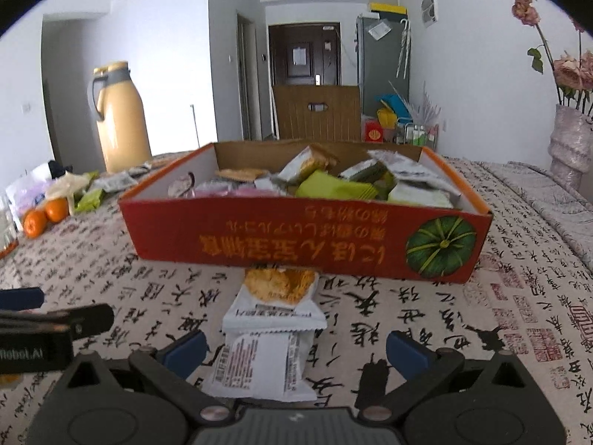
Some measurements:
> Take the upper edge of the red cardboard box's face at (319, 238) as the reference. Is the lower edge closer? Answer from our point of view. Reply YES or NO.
NO
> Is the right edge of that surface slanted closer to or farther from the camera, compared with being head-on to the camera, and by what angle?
closer by 6°
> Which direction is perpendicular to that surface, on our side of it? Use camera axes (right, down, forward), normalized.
x=-0.16, y=0.52, z=-0.84
